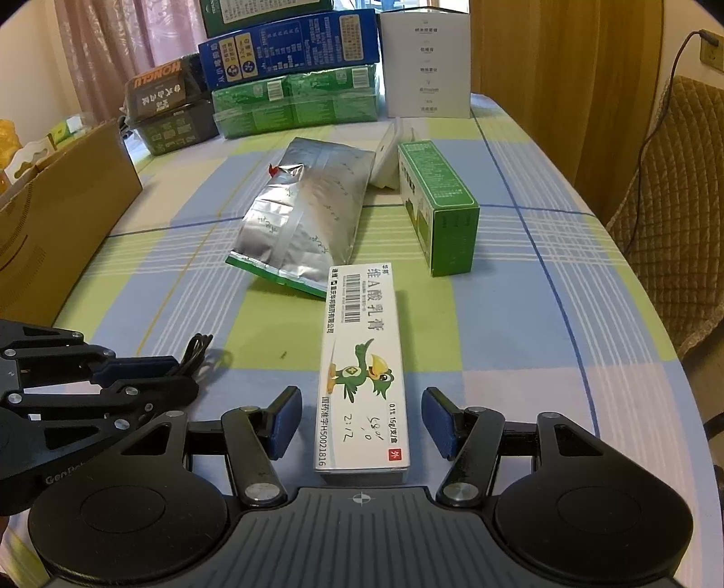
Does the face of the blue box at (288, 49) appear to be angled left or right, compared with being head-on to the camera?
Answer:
Left.
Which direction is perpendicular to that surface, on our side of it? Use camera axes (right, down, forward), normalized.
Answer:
[-0.10, 0.72, -0.68]
